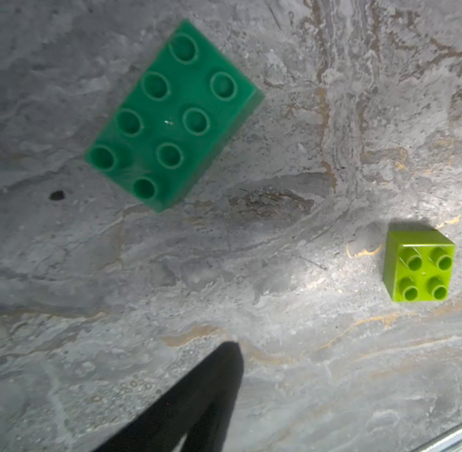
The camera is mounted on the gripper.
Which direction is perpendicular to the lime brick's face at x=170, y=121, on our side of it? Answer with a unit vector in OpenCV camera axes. (-0.26, 0.32, -0.91)
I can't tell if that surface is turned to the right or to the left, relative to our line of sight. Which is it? left
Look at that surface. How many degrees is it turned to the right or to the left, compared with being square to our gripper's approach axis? right by 10°
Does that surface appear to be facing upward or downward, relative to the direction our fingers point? up
